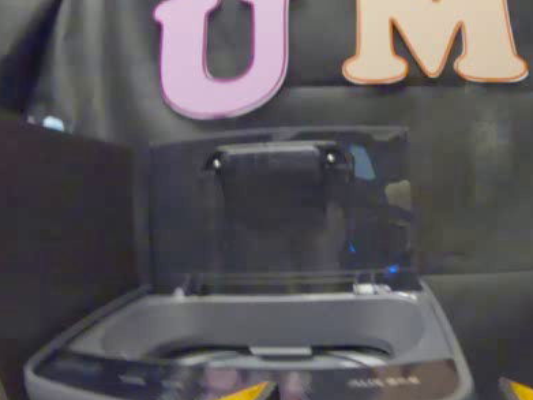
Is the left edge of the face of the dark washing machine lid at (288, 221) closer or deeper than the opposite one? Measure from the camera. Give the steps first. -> Normal (right, down, forward): [-0.21, 0.01, -0.98]
Result: deeper
